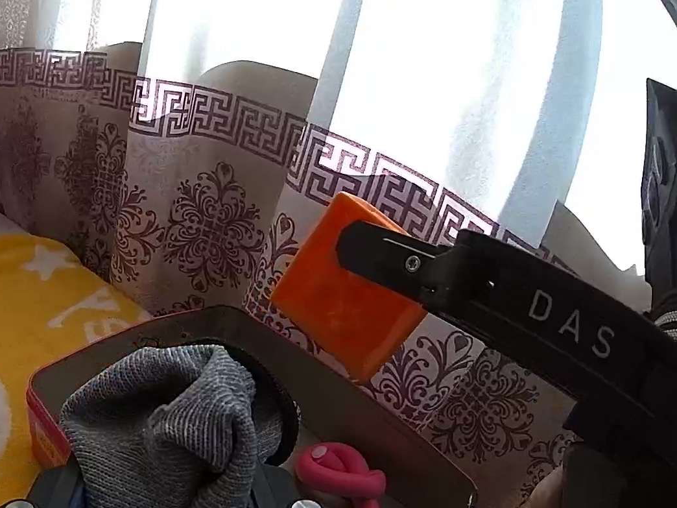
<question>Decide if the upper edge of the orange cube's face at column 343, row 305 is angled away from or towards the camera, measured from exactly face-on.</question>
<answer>towards</answer>
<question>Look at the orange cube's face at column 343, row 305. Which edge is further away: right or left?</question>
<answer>the left edge</answer>
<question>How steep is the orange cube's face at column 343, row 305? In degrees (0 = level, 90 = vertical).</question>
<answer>81°</answer>
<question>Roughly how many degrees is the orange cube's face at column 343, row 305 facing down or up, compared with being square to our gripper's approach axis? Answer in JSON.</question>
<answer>{"direction": "down", "degrees": 3}</answer>
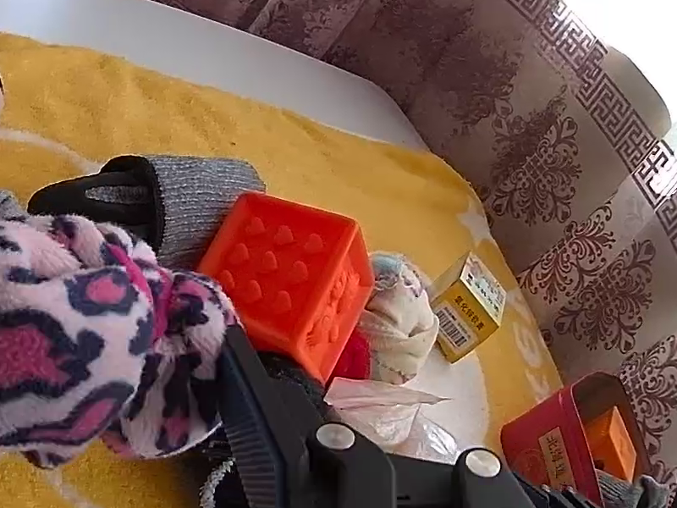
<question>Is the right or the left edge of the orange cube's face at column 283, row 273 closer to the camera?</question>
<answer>the right edge</answer>
